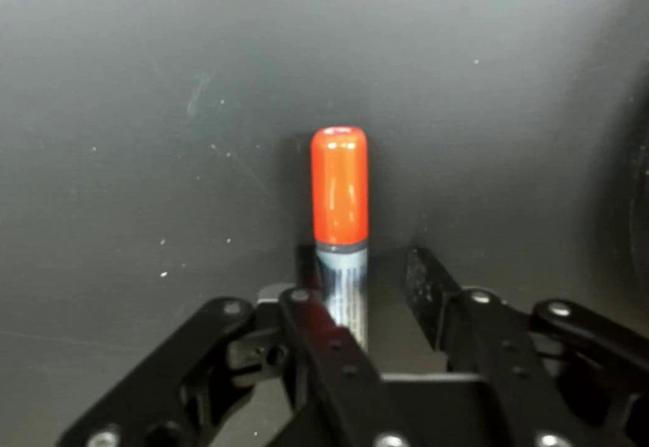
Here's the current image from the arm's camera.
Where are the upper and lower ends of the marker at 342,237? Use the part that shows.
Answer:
337,126 and 346,349
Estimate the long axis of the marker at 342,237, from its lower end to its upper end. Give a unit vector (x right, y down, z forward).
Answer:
x=-0.05, y=-0.93, z=-0.35
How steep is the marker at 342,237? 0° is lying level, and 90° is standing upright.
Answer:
0 degrees
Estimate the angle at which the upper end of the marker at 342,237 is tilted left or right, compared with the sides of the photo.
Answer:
2 degrees left
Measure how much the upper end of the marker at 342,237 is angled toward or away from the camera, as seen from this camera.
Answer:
24 degrees toward
